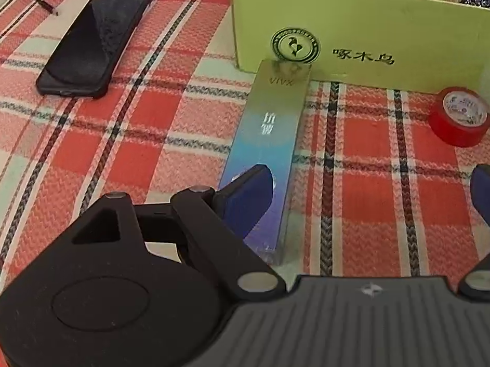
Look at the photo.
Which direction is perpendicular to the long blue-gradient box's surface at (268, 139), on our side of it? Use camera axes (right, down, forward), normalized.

[-0.10, -0.53, -0.84]

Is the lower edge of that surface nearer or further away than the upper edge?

nearer

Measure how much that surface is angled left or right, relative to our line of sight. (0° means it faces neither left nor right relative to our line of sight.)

3 deg left

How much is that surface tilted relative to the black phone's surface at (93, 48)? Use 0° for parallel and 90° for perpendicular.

2 deg

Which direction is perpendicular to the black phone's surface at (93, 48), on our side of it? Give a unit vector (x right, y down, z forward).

[-0.07, -0.53, -0.84]

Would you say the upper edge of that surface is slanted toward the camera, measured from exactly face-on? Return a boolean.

false

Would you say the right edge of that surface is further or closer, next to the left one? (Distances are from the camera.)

closer

